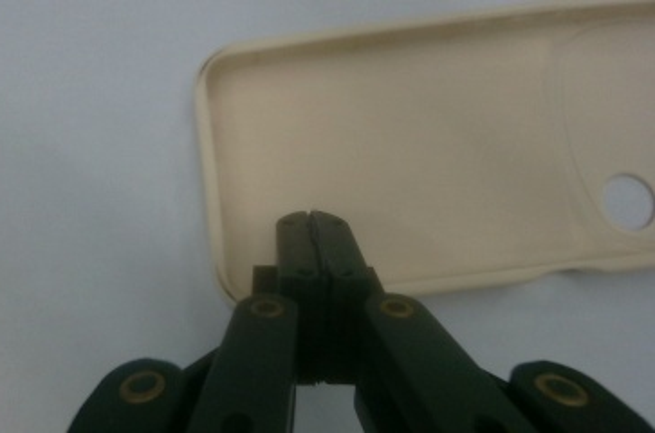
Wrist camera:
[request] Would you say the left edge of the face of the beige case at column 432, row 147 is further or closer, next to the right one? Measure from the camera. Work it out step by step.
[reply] Normal (right, down, forward): x=0.09, y=-0.11, z=-0.99
Result: closer
